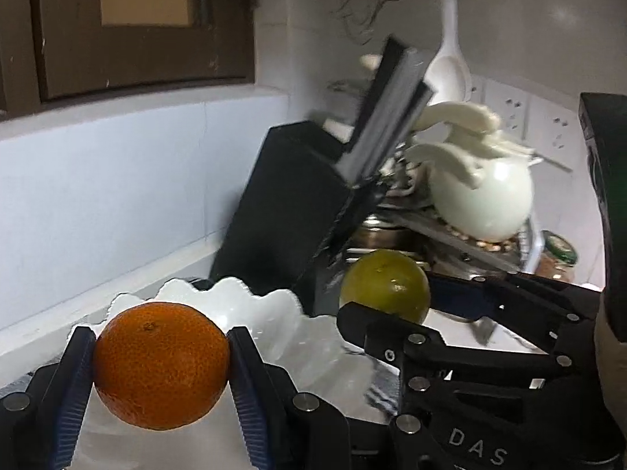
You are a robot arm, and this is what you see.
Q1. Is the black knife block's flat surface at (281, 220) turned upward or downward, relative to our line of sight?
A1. Down.

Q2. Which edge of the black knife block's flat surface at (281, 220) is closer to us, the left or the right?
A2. Right.

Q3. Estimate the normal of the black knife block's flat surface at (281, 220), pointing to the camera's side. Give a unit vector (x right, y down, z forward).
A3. (-0.51, 0.30, -0.80)

